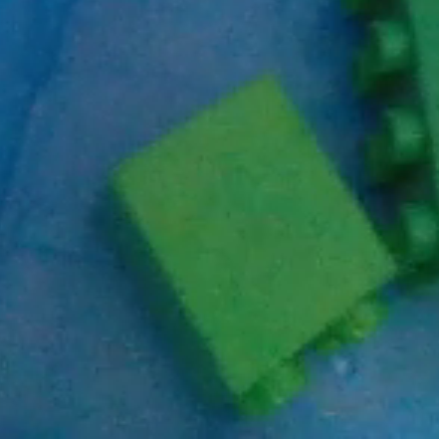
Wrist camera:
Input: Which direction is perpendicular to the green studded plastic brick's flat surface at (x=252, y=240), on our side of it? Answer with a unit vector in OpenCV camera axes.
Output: (0.13, -0.18, -0.97)
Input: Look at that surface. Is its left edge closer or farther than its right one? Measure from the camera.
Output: closer
